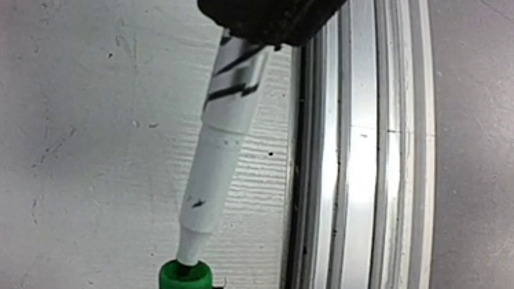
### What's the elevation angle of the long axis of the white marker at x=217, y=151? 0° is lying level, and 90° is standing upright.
24°

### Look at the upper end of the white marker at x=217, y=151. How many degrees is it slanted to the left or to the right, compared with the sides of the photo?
15° right

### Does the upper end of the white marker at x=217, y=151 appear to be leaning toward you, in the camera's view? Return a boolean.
True

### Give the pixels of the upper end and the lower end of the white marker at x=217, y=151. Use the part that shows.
x=246, y=37 and x=186, y=265

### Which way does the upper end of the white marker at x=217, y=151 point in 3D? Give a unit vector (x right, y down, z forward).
[0.26, -0.94, -0.21]

